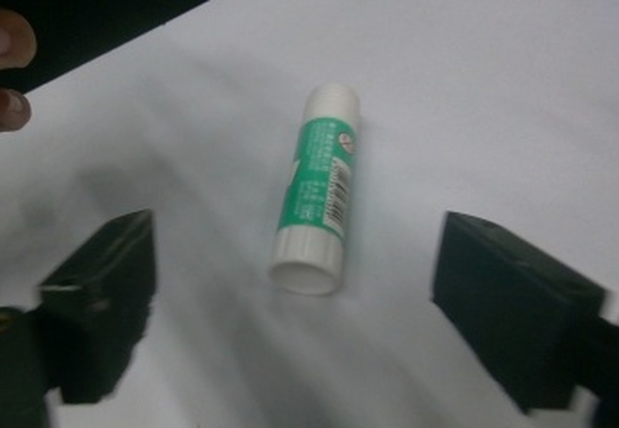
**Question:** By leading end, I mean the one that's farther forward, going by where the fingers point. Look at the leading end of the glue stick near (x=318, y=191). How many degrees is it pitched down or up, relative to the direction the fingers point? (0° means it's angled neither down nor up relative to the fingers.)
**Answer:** Up by 38 degrees.

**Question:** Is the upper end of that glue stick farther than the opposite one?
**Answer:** Yes.

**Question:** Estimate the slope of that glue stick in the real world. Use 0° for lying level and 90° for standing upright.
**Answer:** 2 degrees.

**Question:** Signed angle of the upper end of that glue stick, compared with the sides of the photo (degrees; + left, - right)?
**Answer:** -9

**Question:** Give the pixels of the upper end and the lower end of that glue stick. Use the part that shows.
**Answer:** (x=335, y=84) and (x=302, y=294)

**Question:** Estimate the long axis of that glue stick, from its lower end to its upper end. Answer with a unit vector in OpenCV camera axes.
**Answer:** (0.13, -0.81, 0.57)

